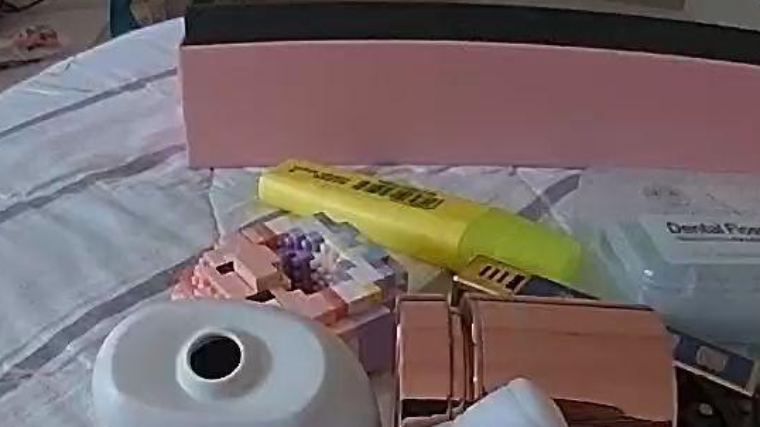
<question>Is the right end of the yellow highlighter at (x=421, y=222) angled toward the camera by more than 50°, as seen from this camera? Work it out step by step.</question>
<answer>Ends: right (x=578, y=276); left (x=261, y=173)
Axis, left to right (right, down, forward): (0.82, 0.26, -0.51)
Result: no</answer>
